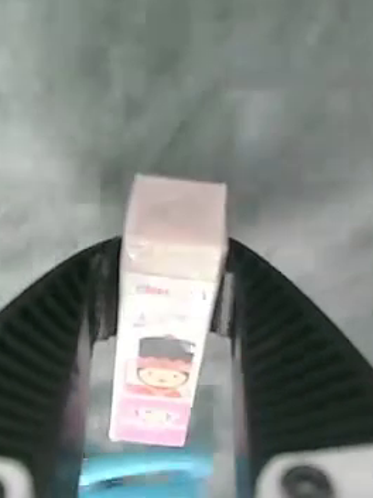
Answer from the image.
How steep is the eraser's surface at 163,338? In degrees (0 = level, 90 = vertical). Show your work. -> Normal (right, down, forward): [-0.10, 0.70, -0.71]
Up: [-0.05, 0.63, -0.78]
Result: 7°
